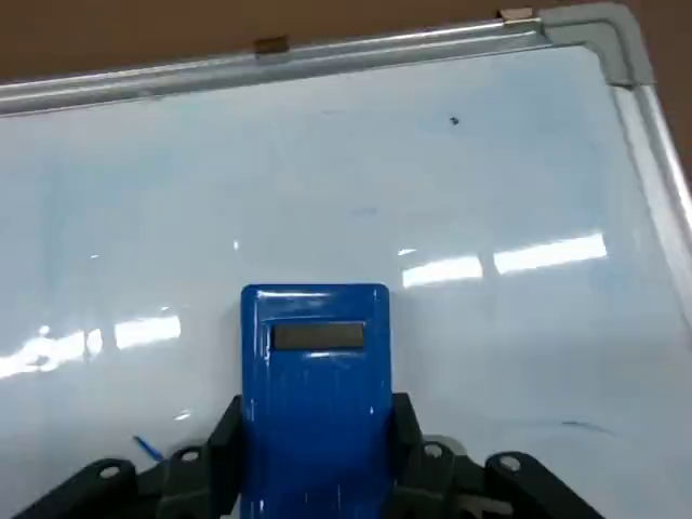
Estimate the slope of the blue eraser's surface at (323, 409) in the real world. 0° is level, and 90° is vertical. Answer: 9 degrees
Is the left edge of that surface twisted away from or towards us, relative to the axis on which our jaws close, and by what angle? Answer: 5 degrees towards
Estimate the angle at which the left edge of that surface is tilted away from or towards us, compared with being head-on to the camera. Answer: 1 degree towards
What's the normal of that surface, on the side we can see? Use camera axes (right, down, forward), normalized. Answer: x=0.07, y=-0.15, z=-0.99
